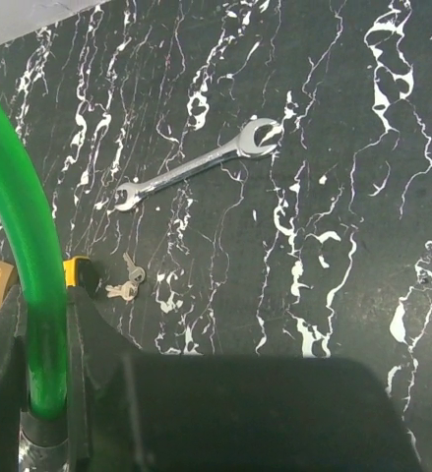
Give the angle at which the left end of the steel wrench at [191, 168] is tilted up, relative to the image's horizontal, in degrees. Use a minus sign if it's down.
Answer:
-24
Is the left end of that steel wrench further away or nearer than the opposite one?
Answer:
Further away.
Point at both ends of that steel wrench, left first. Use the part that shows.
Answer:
[112, 203] and [281, 128]
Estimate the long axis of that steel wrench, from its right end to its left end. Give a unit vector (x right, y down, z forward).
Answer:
[-0.88, 0.30, 0.36]
